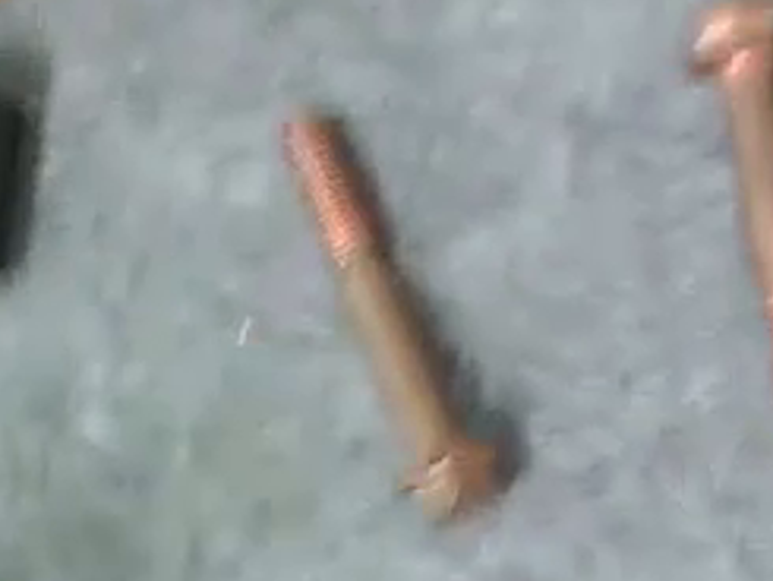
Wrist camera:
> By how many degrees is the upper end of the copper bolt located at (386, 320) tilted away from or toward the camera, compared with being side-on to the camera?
22 deg away.
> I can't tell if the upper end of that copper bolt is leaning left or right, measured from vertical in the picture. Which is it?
Left.
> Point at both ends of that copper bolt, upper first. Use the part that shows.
(299, 114) and (467, 511)
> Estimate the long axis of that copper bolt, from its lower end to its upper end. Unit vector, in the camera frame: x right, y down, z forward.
(-0.34, -0.86, 0.38)
